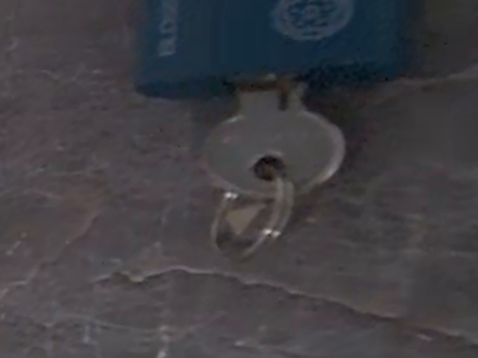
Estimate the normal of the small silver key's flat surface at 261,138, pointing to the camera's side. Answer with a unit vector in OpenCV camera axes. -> x=-0.28, y=-0.16, z=-0.95
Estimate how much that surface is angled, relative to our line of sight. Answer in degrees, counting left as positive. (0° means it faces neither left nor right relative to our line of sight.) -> 16
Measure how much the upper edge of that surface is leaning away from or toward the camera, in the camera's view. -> 11 deg away from the camera
